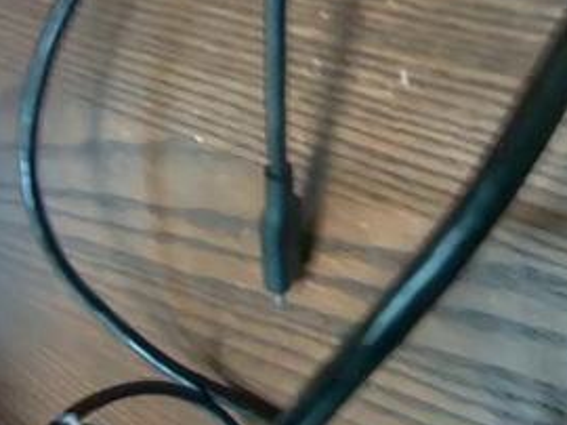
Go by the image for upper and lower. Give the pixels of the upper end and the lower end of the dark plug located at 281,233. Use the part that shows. 281,165 and 281,301
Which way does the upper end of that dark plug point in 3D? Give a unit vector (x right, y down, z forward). x=0.00, y=-0.89, z=-0.46
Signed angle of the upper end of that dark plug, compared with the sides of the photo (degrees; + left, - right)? 0
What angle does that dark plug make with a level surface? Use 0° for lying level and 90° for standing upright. 0 degrees
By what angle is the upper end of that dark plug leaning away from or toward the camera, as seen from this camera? toward the camera by 29 degrees
